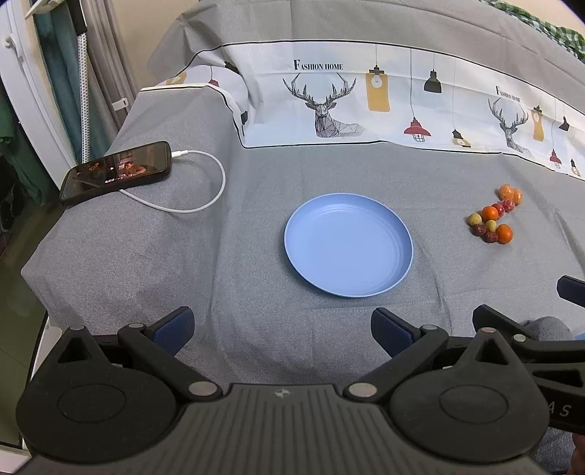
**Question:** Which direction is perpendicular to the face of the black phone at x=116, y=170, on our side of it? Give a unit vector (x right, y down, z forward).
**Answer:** (0.12, -0.60, -0.79)

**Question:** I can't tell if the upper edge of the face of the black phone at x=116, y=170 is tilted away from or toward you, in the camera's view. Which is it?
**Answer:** away

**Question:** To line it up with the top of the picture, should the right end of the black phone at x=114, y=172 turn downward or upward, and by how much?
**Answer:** turn it down by 17°

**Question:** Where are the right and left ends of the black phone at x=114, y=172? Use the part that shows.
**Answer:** x=172, y=156 and x=57, y=192

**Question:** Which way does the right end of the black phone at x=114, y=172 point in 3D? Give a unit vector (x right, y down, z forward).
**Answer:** (0.92, -0.24, 0.32)

